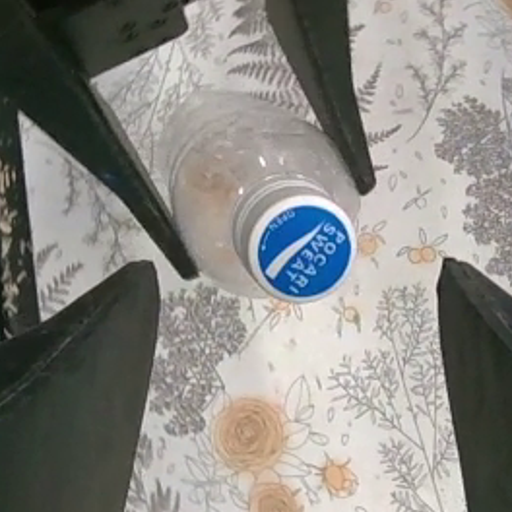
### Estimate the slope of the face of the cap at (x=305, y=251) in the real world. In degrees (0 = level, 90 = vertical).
28 deg

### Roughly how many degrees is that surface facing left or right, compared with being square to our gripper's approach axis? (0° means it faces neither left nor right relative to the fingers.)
right by 15 deg

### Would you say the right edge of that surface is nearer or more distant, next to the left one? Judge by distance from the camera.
more distant

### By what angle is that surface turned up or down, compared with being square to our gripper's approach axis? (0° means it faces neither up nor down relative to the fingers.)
up by 40 deg

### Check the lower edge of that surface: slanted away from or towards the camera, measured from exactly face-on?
away

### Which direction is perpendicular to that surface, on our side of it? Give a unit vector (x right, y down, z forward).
(0.13, 0.27, -0.95)

